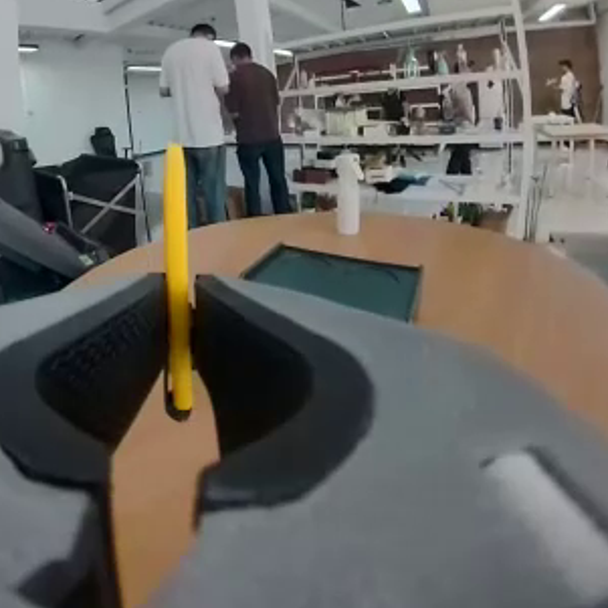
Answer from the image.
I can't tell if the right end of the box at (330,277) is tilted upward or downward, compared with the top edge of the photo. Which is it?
Downward.

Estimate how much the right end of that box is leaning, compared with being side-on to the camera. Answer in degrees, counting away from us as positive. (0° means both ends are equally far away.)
-17

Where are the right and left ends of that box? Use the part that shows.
(418,295) and (248,256)

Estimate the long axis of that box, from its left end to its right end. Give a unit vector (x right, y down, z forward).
[0.90, 0.28, -0.33]

